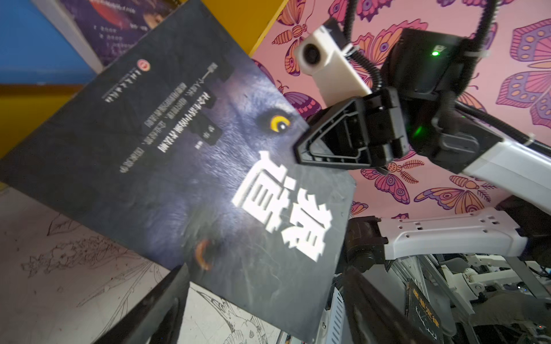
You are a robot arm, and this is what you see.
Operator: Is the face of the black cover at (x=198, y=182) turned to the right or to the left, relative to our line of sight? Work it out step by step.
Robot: Normal (right, down, forward): [0.56, -0.14, -0.82]
Result: To the right.
